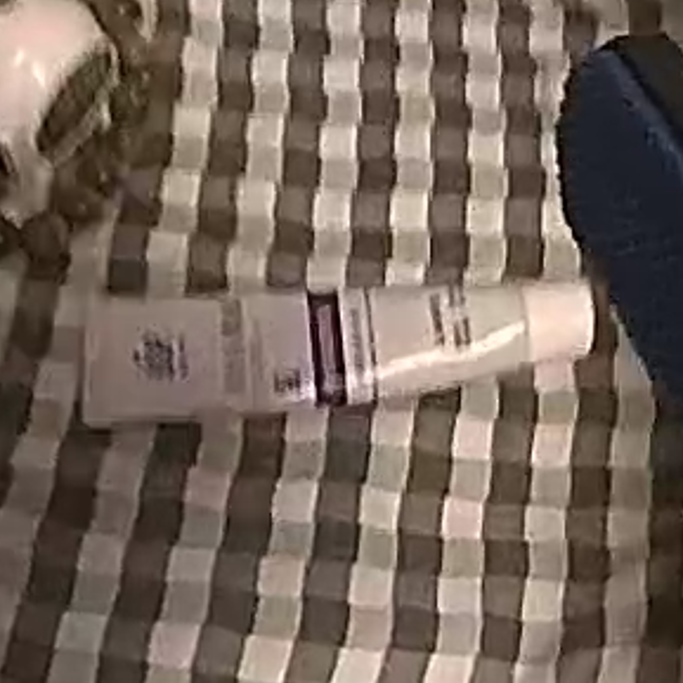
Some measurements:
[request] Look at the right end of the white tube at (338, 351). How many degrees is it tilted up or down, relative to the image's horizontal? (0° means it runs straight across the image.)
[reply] 5° up.
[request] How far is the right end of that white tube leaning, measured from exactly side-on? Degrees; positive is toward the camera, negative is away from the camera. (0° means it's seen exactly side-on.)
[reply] -1
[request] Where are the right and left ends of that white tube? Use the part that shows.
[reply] (598, 321) and (76, 366)
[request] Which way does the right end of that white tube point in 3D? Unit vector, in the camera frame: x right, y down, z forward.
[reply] x=1.00, y=-0.07, z=0.01
